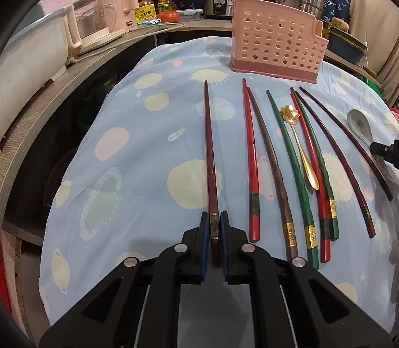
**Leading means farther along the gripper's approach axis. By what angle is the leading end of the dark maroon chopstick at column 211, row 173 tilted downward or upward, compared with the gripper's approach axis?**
upward by 44 degrees

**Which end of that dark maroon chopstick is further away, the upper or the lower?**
the upper end

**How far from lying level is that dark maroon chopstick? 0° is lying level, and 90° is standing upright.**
0 degrees

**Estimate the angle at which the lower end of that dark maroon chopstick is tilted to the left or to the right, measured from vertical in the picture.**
to the right by 4 degrees

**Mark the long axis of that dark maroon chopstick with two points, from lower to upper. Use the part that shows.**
column 217, row 267 and column 205, row 80

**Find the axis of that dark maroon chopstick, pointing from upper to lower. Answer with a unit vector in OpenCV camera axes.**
x=0.02, y=0.86, z=-0.52

